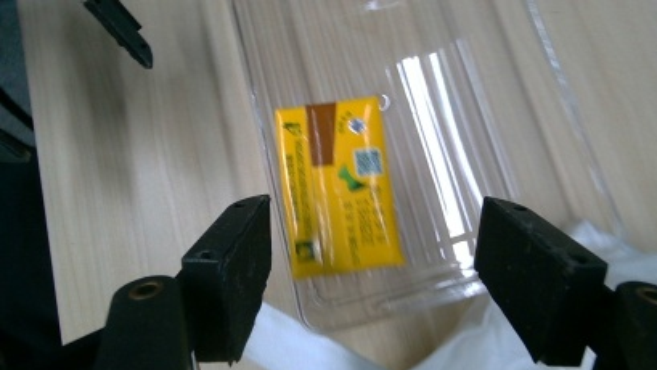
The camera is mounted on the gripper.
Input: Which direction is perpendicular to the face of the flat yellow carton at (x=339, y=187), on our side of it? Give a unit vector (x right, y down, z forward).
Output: (-0.02, -0.21, -0.98)
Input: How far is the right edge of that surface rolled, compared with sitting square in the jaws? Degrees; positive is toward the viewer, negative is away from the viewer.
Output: 0
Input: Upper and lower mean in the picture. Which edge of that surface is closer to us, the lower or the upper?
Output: Lower.
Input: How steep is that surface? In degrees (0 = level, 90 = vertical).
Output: 0°.
